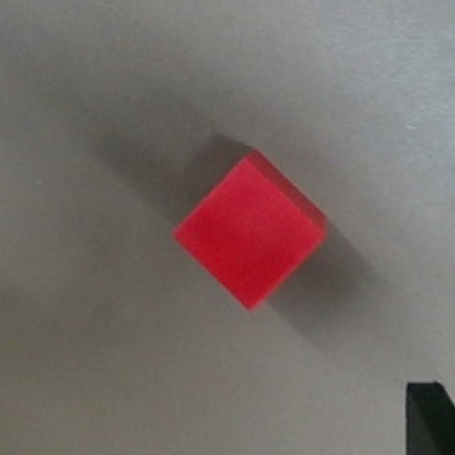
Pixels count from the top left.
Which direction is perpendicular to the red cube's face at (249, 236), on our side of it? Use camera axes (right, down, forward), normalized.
x=-0.12, y=0.17, z=-0.98

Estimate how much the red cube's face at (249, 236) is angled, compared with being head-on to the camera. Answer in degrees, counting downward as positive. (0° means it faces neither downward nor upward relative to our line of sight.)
11

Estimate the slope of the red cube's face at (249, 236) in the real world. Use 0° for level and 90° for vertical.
3 deg.

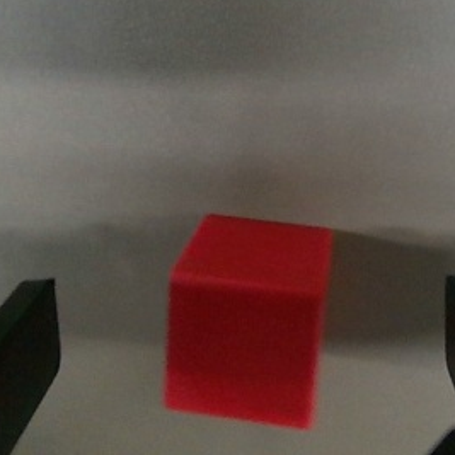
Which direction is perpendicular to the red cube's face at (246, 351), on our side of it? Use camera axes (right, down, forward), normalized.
x=-0.22, y=0.41, z=-0.89

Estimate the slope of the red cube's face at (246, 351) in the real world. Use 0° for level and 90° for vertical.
1 deg.

